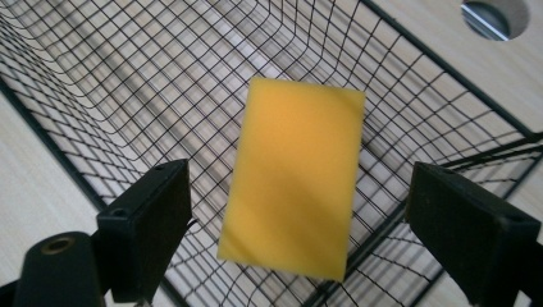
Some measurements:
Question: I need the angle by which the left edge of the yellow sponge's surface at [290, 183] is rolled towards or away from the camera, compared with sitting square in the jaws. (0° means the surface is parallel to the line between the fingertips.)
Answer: 3° away

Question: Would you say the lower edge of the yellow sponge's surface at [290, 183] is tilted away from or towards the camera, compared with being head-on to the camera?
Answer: towards

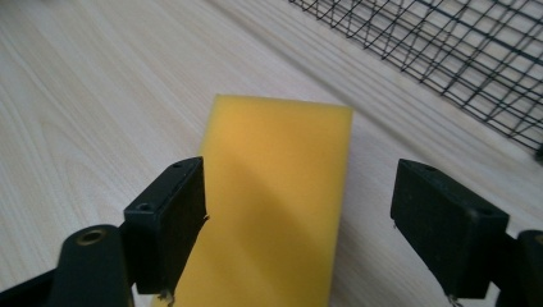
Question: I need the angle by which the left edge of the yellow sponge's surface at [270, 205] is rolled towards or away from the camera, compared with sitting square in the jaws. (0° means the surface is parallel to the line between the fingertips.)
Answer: 8° away

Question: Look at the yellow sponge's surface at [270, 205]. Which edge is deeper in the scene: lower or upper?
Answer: upper

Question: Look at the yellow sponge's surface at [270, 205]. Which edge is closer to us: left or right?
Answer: right

